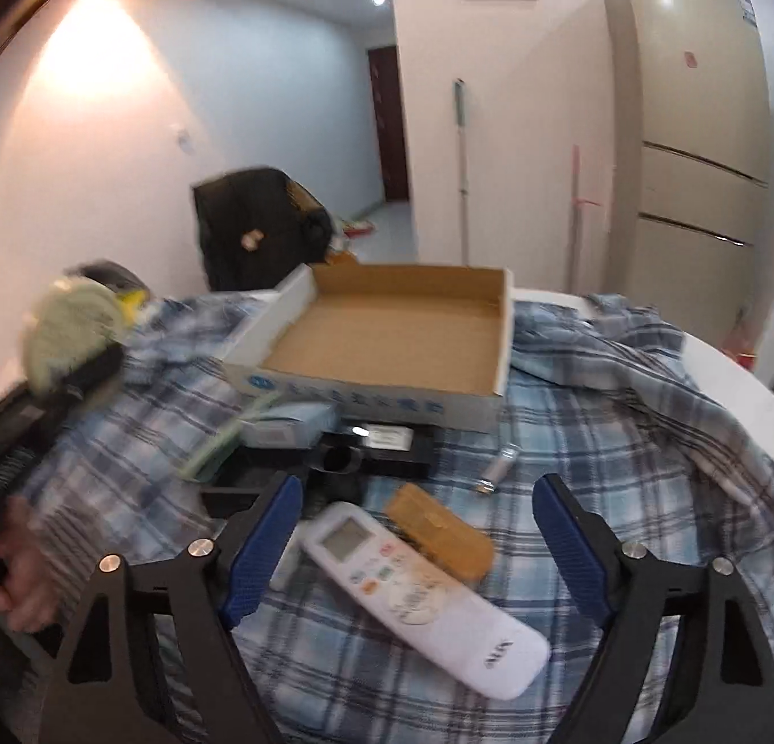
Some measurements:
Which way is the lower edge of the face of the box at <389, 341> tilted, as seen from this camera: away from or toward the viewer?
toward the viewer

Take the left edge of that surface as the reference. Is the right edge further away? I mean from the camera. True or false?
false

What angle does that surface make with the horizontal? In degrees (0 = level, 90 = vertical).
2°

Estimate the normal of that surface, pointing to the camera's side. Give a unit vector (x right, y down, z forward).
x=-0.14, y=-0.74, z=-0.66

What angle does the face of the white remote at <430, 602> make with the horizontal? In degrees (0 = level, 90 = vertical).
2°

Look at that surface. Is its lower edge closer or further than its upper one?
closer

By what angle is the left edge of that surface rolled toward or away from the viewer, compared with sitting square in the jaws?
5° away from the viewer

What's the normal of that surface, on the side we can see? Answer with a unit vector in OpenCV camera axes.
x=-0.12, y=-0.78, z=-0.61

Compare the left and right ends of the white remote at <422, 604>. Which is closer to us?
the right end

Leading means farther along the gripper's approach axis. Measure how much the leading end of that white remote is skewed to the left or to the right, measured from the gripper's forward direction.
50° to the left

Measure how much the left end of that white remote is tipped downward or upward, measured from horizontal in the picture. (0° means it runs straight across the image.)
37° upward

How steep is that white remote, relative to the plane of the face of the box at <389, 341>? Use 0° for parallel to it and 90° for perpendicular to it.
2°

